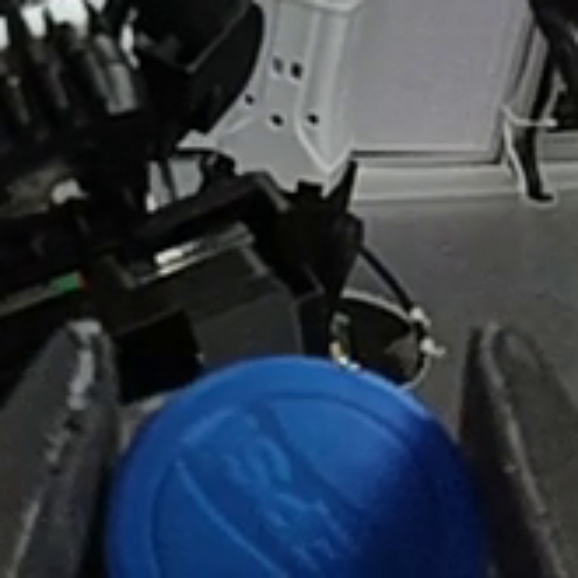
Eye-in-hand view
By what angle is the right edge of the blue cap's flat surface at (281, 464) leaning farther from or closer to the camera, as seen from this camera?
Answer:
Farther from the camera by 4°.
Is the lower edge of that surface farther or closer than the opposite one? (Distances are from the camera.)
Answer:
Closer.
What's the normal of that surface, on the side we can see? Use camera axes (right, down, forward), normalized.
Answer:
[0.08, -0.30, -0.95]
